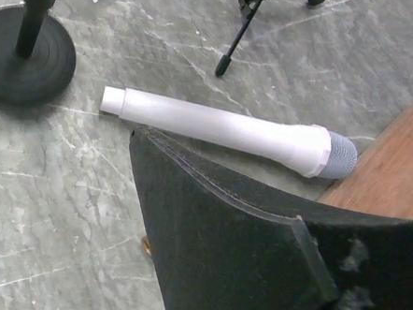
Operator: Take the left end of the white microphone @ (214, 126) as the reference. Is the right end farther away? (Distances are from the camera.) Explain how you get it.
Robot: Ends: right (356, 163); left (102, 96)
Axis, left to right (right, down, forward): x=0.93, y=0.25, z=0.26
Result: yes
